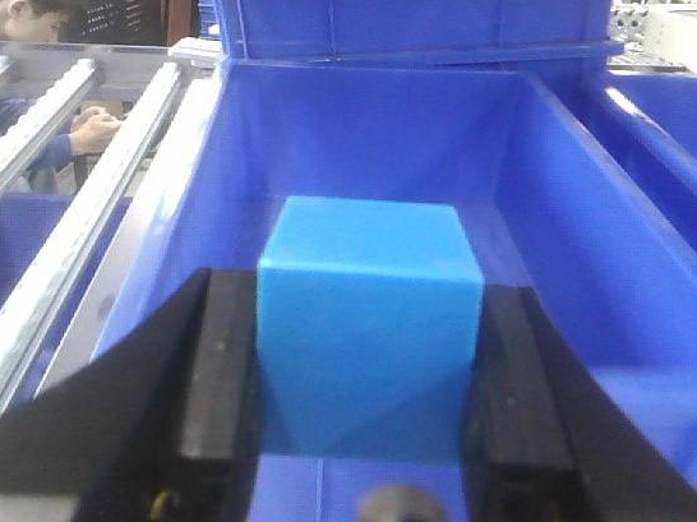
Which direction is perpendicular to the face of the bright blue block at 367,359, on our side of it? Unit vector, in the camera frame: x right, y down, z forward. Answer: (0.01, 0.51, -0.86)
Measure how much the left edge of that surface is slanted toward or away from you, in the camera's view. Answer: toward by 2 degrees
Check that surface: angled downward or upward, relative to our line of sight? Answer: down
